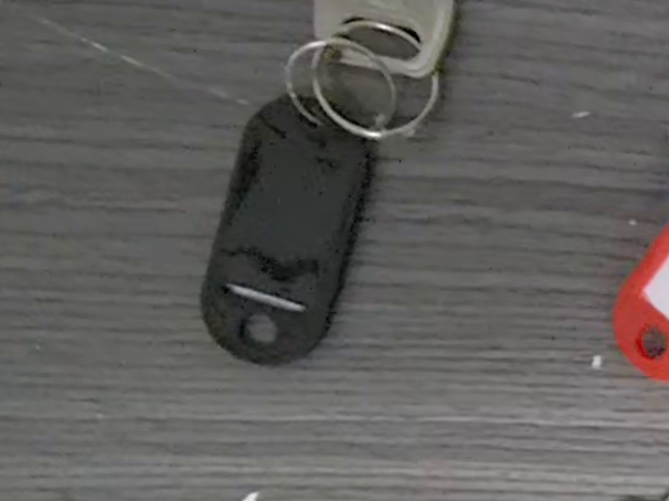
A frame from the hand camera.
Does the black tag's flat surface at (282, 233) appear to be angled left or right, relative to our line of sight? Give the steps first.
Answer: Normal (right, down, forward): [-0.36, -0.12, -0.92]
Result: Left
